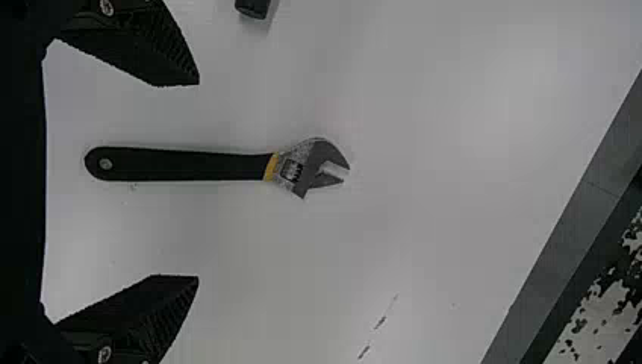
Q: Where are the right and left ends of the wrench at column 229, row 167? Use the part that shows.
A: column 349, row 168 and column 85, row 166
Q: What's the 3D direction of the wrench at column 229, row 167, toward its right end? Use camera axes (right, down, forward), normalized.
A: (0.99, 0.00, 0.15)
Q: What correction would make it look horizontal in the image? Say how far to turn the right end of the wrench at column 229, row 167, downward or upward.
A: Turn it up by 1°.
